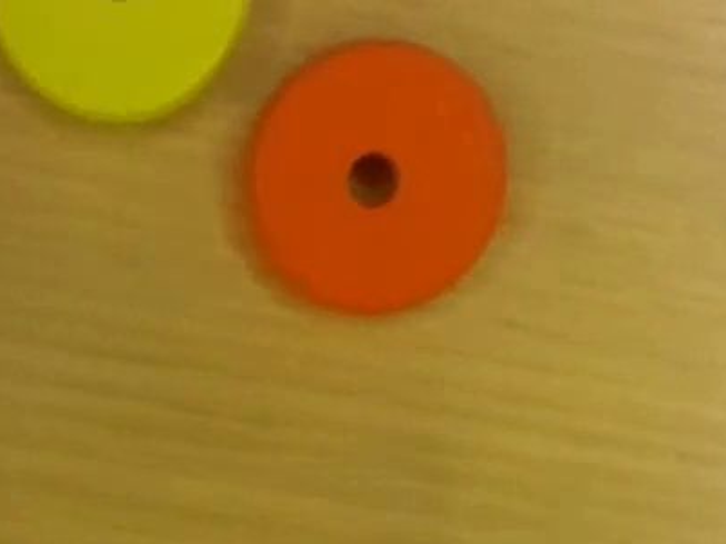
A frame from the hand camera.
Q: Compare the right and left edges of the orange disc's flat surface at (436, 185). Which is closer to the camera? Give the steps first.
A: Normal (right, down, forward): (0.12, 0.08, -0.99)
Result: left
